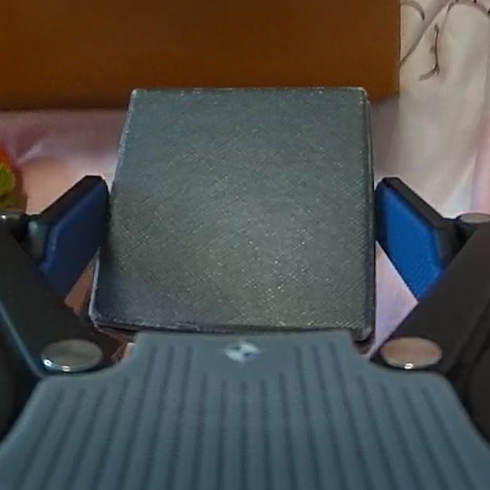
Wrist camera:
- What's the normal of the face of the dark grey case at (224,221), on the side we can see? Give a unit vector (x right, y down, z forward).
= x=-0.12, y=-0.39, z=-0.91
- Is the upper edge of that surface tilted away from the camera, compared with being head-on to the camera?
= Yep
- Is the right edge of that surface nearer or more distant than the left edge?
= Nearer
